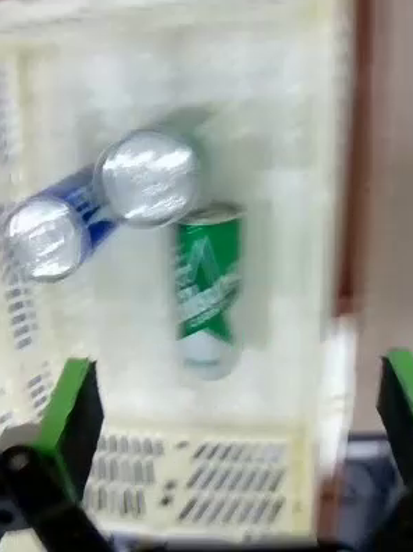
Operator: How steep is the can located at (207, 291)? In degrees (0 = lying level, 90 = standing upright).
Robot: 0 degrees
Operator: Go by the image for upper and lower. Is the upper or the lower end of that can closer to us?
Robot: Upper
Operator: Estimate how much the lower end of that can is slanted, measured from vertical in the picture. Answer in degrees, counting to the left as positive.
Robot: -2
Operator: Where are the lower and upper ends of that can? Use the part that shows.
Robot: (210, 378) and (205, 203)
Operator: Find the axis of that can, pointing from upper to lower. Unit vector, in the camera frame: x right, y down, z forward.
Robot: x=0.02, y=0.92, z=0.40
